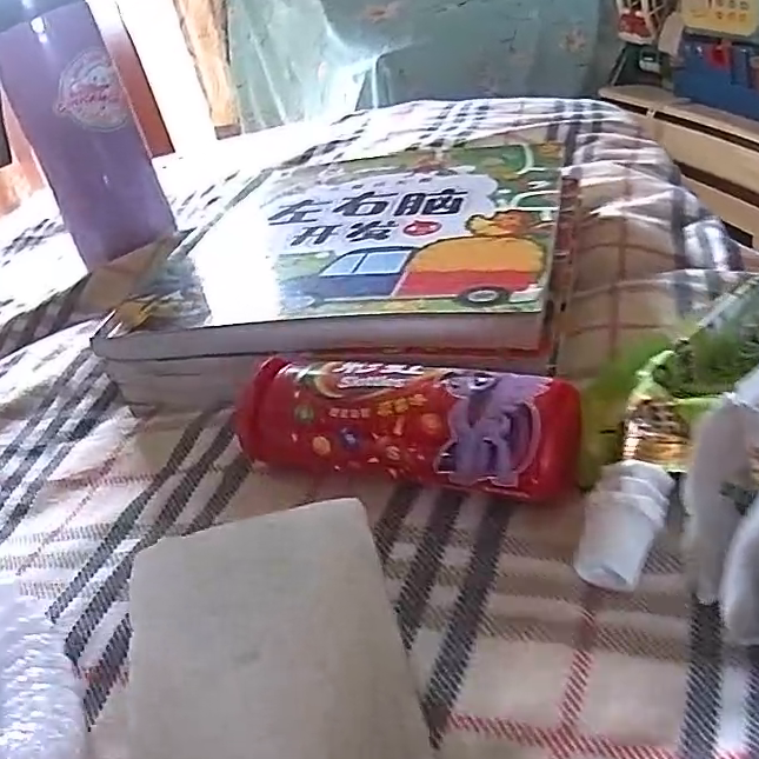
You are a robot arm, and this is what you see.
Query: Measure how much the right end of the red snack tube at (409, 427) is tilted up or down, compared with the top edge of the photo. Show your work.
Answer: Ends: right (580, 452); left (236, 410)
Result: Down by 7°.
